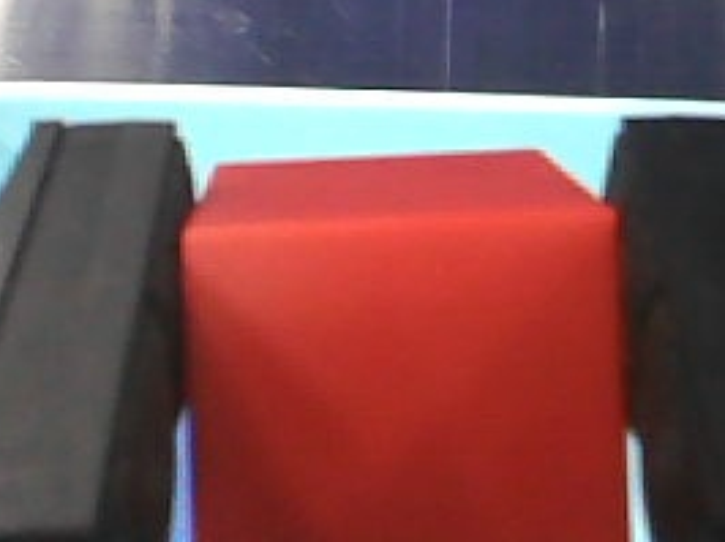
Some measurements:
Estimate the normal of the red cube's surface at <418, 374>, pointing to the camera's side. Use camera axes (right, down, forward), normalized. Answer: (0.01, 0.28, -0.96)
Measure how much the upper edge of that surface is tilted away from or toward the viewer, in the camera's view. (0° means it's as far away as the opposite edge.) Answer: toward by 20 degrees
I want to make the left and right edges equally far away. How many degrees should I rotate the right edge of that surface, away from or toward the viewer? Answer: turn it toward the viewer by 3 degrees
